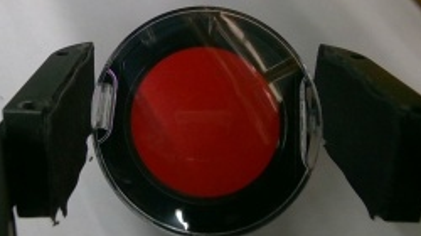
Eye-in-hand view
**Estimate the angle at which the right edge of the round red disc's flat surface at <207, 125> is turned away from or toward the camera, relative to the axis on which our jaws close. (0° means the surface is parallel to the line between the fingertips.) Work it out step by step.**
Normal (right, down, forward): x=0.06, y=-0.08, z=-1.00
Line between the fingertips: x=0.99, y=-0.01, z=0.12
Result: toward the camera by 4°

